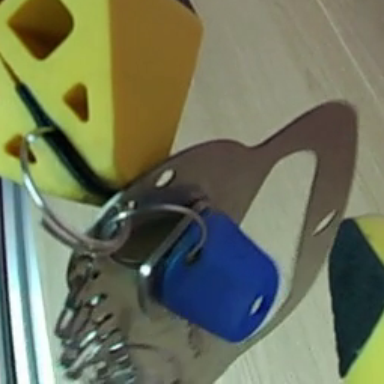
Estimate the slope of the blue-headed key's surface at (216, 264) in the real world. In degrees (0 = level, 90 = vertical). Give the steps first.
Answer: Normal (right, down, forward): x=0.62, y=0.36, z=-0.70
Up: x=-0.18, y=-0.46, z=-0.87
Result: 71°
